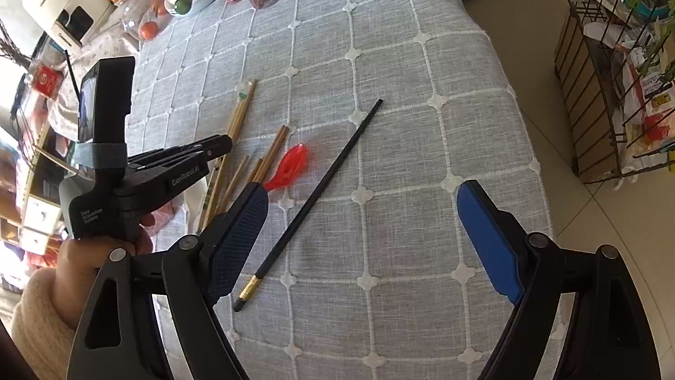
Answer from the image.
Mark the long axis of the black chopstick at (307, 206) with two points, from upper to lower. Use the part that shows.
(381, 99) and (234, 310)

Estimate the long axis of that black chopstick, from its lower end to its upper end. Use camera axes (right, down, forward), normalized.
x=0.56, y=-0.82, z=-0.08

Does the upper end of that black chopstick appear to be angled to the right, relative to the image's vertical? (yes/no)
Yes

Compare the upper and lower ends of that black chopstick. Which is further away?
Lower

